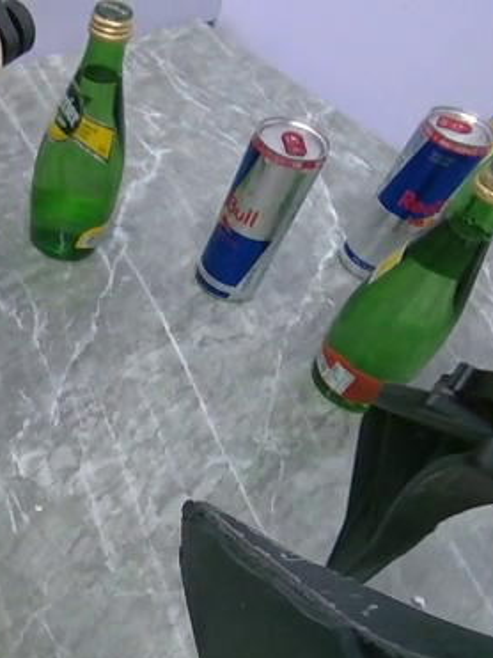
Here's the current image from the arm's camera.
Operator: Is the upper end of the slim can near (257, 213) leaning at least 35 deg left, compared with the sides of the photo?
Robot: no
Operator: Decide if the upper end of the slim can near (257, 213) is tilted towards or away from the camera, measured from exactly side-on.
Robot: towards
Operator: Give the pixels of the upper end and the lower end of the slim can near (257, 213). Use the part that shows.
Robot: (300, 120) and (218, 297)
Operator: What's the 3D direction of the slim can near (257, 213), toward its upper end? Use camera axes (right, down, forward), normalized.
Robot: (0.34, -0.70, -0.63)
